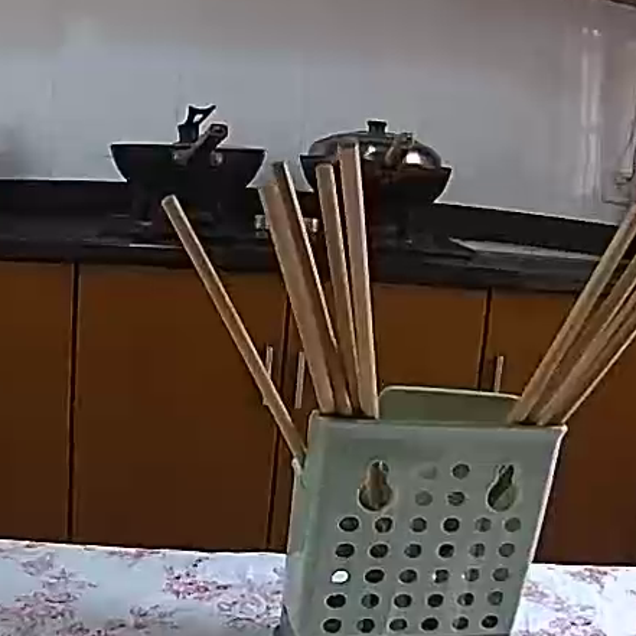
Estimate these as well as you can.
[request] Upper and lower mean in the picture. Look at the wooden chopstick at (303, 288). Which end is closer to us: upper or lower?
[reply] the upper end
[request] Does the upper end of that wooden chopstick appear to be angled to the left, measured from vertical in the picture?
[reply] yes
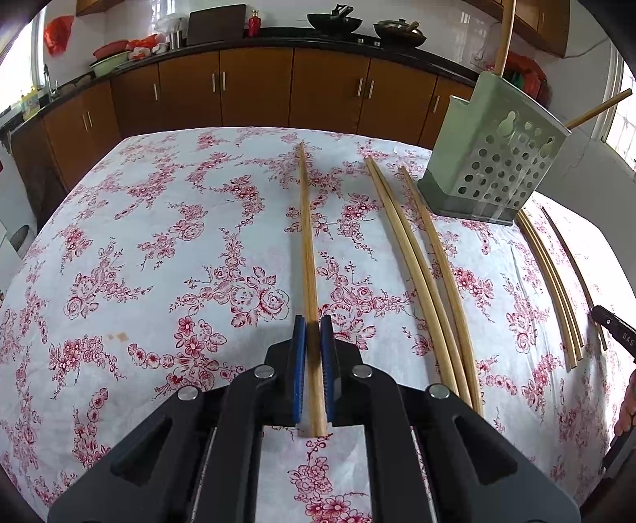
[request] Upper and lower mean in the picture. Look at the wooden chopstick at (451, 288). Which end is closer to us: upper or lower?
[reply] the lower end
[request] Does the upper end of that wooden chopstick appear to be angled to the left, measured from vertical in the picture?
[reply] yes
